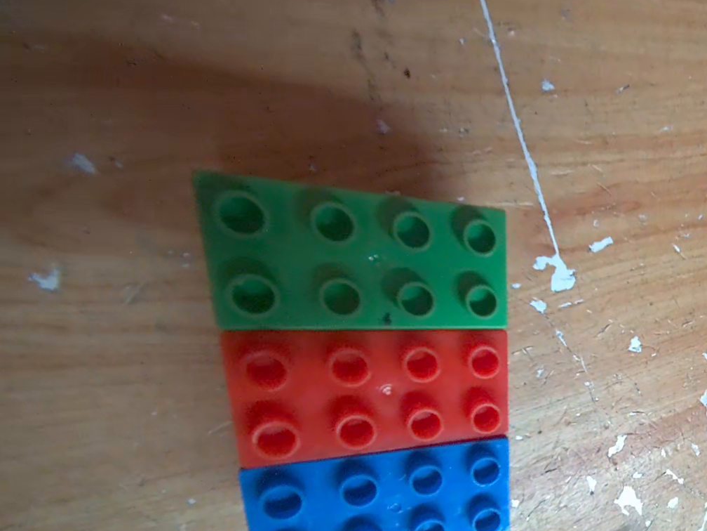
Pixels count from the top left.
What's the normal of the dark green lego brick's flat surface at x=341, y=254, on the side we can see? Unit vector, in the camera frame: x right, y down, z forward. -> [0.00, 0.07, -1.00]
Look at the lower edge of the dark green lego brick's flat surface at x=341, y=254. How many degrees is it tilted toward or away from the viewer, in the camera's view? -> Away by 3 degrees
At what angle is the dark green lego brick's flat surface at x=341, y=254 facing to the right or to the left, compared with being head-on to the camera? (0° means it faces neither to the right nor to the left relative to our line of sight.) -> Left by 1 degree
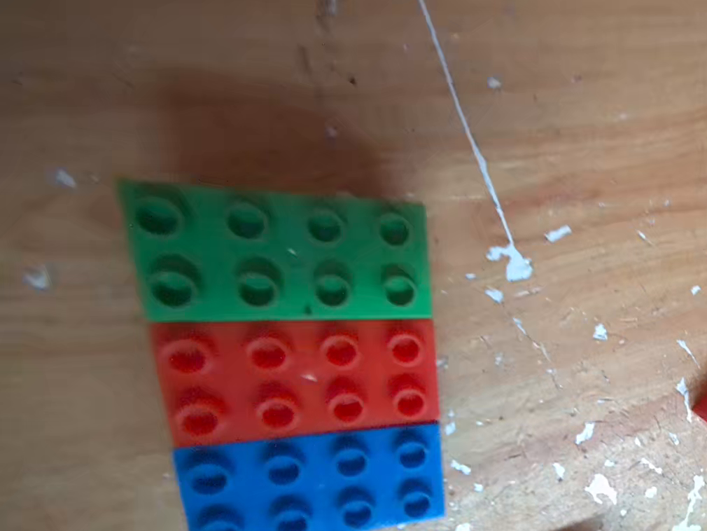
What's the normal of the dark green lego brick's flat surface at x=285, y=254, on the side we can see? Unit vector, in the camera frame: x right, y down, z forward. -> [-0.13, 0.09, -0.99]
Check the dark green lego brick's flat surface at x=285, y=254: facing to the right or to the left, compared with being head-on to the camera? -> Left
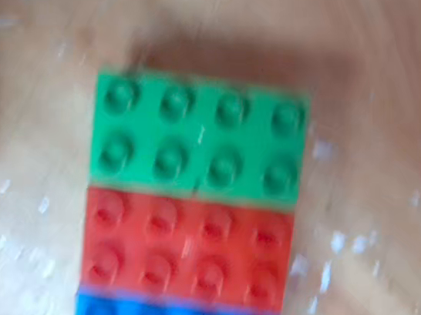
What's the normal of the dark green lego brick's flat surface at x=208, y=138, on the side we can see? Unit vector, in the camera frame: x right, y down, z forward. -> [-0.04, 0.06, -1.00]
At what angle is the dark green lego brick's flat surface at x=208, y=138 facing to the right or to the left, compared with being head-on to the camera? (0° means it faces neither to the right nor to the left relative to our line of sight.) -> Left by 2 degrees
